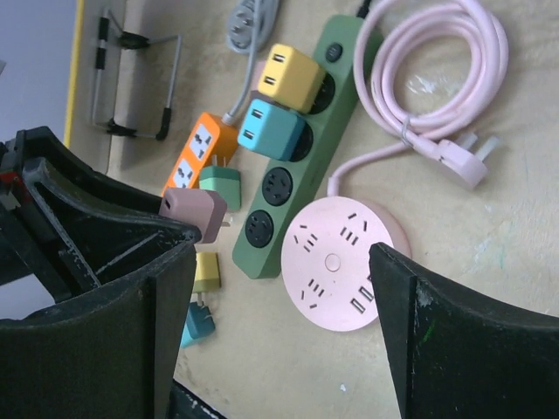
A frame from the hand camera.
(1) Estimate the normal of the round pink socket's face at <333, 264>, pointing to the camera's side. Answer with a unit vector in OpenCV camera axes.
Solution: (-0.65, -0.07, -0.76)
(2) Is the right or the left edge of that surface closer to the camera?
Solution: The right edge.
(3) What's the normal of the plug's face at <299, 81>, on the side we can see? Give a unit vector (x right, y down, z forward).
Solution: (0.60, 0.45, -0.66)
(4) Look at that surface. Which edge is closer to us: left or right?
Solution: The left edge.
